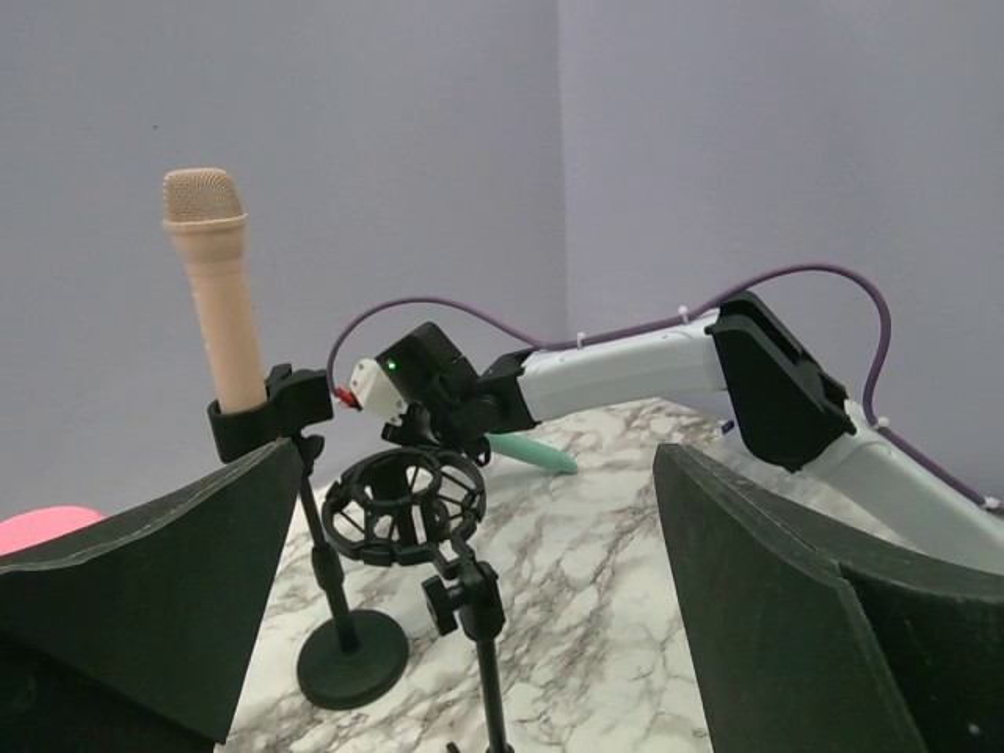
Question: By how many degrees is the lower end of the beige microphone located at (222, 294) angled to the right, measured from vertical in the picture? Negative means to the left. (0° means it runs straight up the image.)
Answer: 13

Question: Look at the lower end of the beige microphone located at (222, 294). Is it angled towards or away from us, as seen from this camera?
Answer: away

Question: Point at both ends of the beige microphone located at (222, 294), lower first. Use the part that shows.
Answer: (248, 409) and (193, 169)

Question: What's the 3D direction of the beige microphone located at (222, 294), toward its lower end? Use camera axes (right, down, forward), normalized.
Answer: (0.01, 0.89, 0.45)

